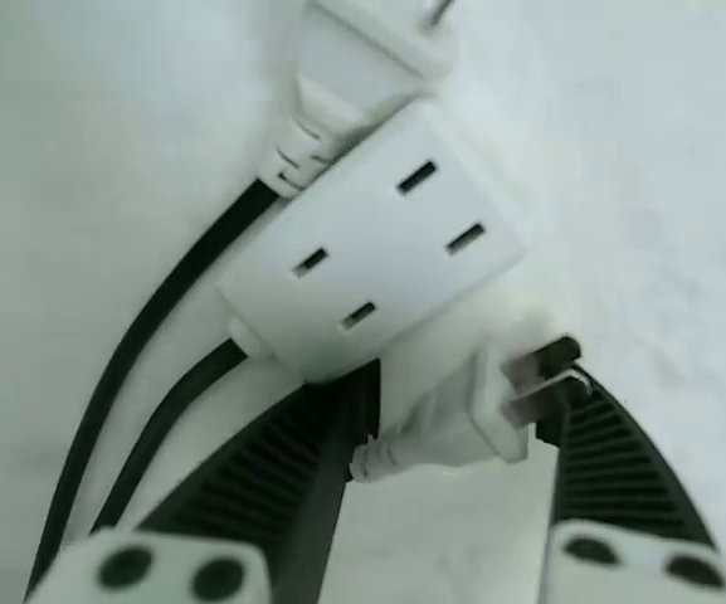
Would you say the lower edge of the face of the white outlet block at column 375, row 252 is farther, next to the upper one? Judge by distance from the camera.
yes
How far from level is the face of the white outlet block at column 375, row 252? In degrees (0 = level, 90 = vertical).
0 deg
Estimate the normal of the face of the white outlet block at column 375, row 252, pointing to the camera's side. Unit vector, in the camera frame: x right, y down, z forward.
x=-0.13, y=0.43, z=-0.89
